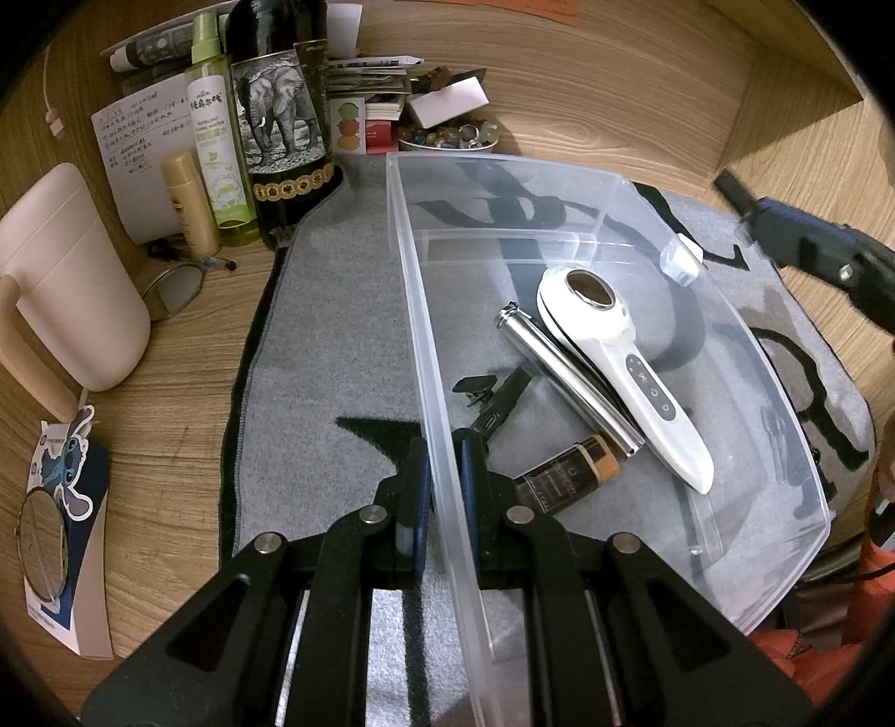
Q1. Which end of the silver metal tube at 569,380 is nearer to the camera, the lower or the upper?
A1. The lower end

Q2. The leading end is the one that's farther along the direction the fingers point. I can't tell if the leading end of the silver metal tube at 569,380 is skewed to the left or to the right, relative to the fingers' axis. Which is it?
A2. To the left

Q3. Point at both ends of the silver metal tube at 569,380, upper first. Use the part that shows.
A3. 499,312 and 637,451

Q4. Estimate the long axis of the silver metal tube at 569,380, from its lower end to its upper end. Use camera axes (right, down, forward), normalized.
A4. [-0.61, -0.68, 0.41]

